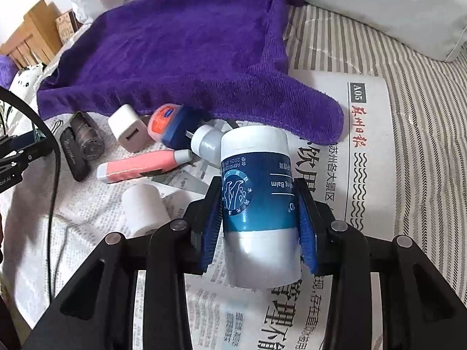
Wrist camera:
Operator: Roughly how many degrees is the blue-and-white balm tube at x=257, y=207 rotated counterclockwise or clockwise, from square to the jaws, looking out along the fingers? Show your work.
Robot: Ends: upper x=251, y=125; lower x=265, y=288
Axis, lower to upper (right, down, forward): x=-0.05, y=-0.97, z=0.25
Fingers: x=0.11, y=-0.46, z=0.88
Result: 7 degrees counterclockwise
